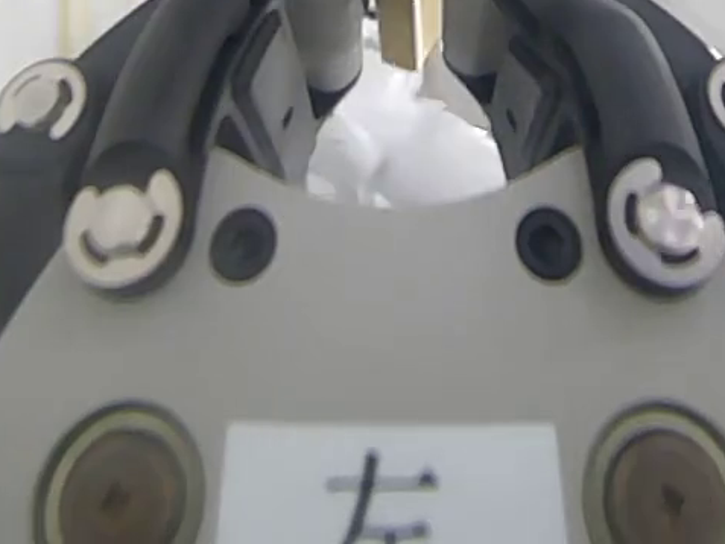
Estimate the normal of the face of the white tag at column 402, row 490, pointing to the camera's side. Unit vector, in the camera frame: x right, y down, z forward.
x=-0.04, y=-0.34, z=-0.94
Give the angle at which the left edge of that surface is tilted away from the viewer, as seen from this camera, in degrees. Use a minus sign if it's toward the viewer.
0
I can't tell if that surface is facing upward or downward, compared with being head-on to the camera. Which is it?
Up.
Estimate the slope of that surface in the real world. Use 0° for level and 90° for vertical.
79°.
